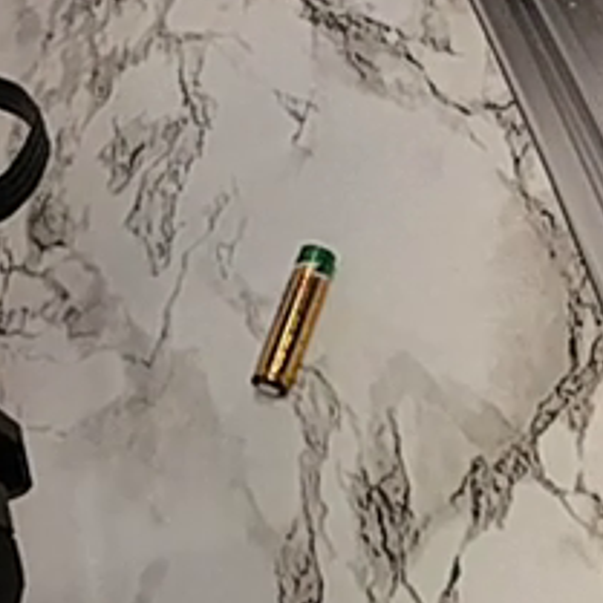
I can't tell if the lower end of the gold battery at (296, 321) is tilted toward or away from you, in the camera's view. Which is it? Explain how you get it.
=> Ends: lower (268, 394); upper (324, 247)
Axis, upper to lower (right, down, forward): [-0.34, 0.88, -0.33]
Result: toward
